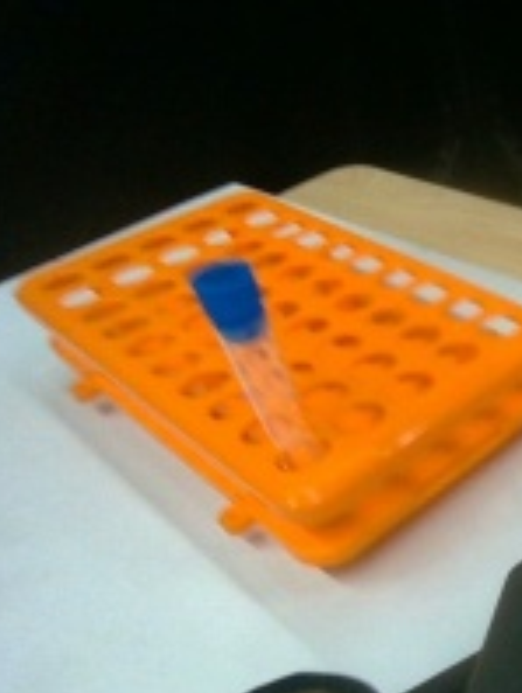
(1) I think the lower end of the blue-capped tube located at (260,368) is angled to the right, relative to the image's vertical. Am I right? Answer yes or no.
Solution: yes
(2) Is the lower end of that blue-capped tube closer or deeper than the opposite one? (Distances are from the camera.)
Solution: deeper
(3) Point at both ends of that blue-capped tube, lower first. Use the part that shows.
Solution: (303,466) and (215,264)
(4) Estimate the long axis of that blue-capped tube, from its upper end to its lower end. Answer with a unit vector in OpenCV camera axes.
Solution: (0.28, 0.77, 0.58)
